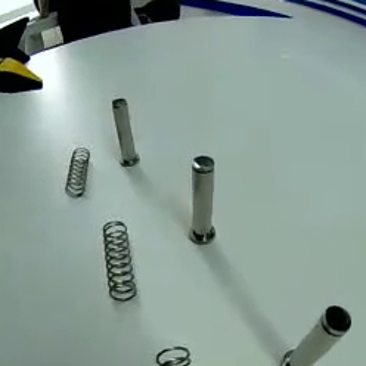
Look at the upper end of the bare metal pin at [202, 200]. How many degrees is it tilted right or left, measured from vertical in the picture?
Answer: 0°
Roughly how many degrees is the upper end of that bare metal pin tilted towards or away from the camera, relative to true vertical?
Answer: towards the camera by 1°
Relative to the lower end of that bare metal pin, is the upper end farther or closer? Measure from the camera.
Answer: closer
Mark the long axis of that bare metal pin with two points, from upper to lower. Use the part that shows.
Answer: [202, 157] and [202, 244]
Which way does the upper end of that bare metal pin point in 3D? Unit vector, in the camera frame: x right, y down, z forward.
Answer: [-0.05, -0.75, -0.65]
